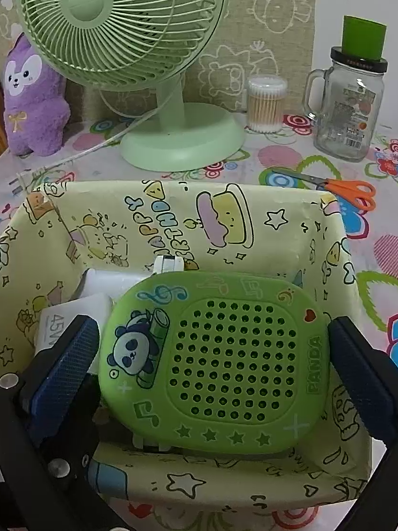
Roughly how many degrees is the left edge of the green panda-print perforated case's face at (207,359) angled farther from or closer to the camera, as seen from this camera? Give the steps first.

Normal (right, down, forward): x=-0.06, y=-0.49, z=-0.87
Result: farther from the camera by 2°

